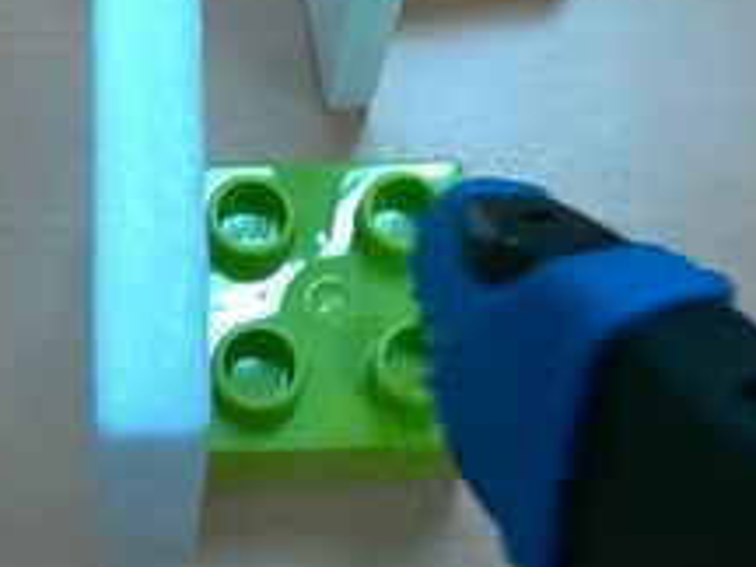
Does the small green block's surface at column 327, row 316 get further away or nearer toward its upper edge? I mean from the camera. Further away.
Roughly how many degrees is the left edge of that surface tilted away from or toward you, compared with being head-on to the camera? Toward by 5 degrees.
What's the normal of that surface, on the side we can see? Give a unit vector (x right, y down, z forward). (0.11, -0.31, -0.95)
